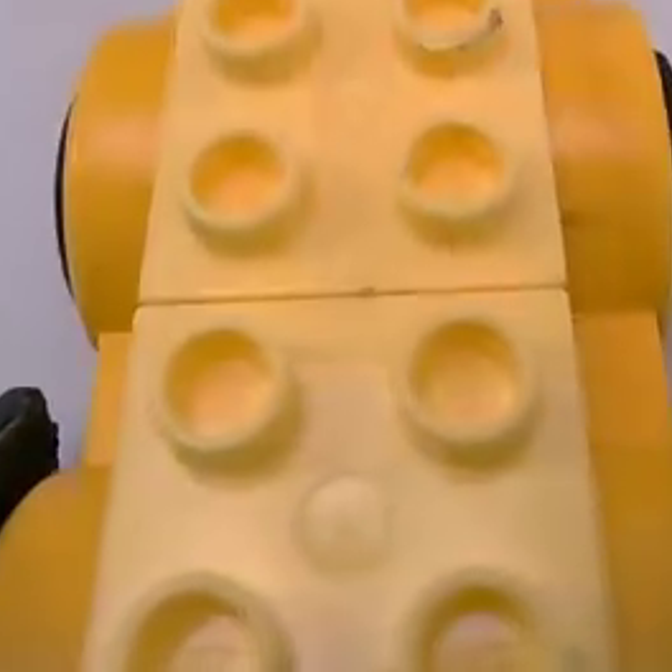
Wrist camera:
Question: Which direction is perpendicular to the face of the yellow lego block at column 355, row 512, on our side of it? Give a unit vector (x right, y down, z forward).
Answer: (-0.09, -0.35, -0.93)

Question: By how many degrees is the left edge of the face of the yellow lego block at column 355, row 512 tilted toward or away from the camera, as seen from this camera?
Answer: 4 deg away

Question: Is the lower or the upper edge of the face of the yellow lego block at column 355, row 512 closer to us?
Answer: lower

